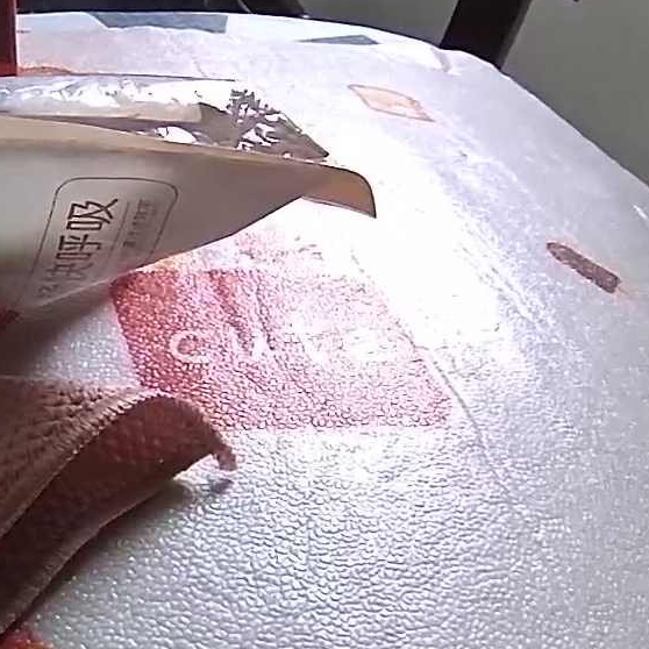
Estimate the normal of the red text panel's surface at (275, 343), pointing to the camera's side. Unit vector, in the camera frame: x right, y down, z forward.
[0.23, -0.82, -0.52]

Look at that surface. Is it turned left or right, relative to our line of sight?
right

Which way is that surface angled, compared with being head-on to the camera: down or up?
up

